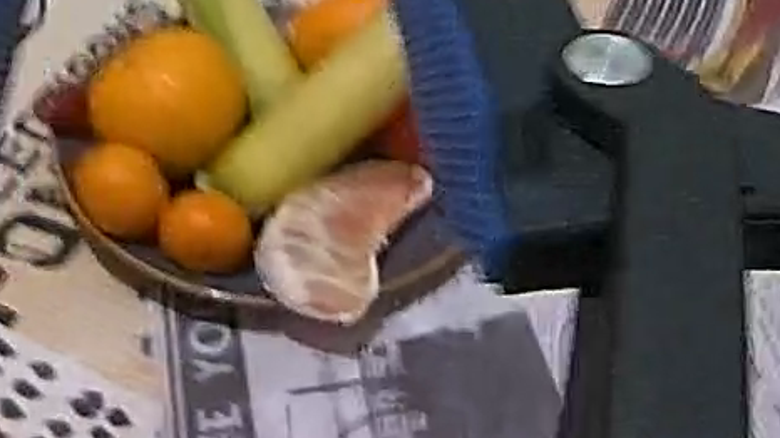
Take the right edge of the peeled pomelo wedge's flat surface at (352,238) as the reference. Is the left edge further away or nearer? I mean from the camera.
nearer

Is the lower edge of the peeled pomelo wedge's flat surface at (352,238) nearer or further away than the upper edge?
nearer

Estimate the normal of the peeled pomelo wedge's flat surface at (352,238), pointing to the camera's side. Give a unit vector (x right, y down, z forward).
x=0.41, y=-0.65, z=-0.64

